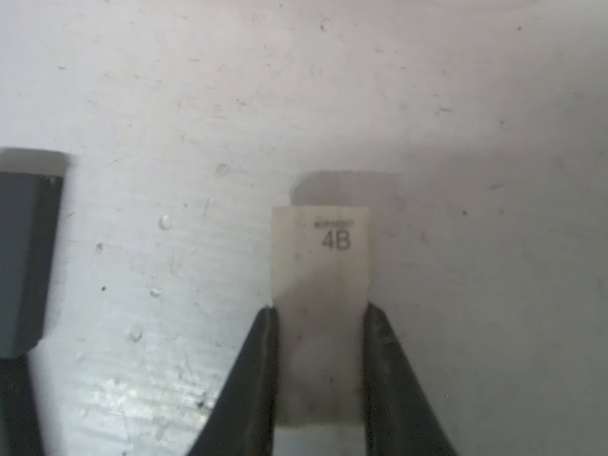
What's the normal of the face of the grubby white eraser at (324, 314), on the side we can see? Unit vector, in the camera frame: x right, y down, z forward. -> (-0.08, 0.03, -1.00)
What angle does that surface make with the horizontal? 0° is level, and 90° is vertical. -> 6°
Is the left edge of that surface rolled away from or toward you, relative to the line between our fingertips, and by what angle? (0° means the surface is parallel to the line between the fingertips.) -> away by 2°
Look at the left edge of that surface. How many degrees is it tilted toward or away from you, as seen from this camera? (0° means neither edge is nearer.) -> away by 2°
